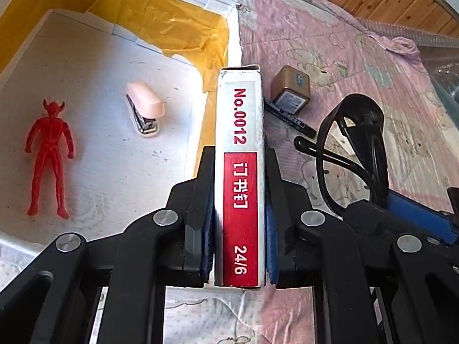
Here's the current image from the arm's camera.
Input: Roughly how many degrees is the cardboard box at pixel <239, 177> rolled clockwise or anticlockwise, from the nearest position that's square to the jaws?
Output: 1 deg clockwise
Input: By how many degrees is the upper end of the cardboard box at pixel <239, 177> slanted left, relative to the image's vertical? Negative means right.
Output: -1
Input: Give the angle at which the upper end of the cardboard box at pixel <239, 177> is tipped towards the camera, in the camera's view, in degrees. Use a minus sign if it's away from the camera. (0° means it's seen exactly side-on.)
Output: -6
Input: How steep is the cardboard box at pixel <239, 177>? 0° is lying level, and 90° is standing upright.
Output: 19 deg
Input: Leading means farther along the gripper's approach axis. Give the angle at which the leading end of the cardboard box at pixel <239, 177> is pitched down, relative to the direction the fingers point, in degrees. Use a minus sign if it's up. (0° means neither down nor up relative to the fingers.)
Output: -51
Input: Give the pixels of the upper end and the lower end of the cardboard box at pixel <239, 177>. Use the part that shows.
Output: <241, 65> and <238, 287>
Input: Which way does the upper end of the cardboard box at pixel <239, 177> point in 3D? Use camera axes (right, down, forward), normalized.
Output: (0.02, -0.99, 0.11)
